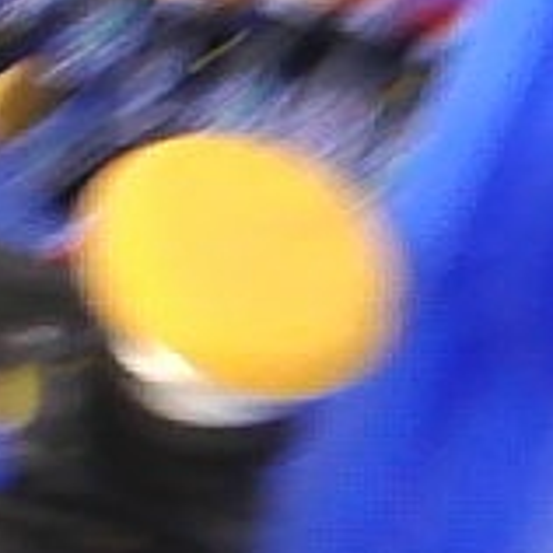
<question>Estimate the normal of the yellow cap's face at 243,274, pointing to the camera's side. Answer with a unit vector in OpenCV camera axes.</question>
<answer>x=0.21, y=-0.58, z=-0.79</answer>
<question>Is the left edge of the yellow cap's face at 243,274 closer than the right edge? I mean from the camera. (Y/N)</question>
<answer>Y</answer>
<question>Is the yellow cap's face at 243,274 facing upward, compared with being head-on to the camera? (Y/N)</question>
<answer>Y</answer>
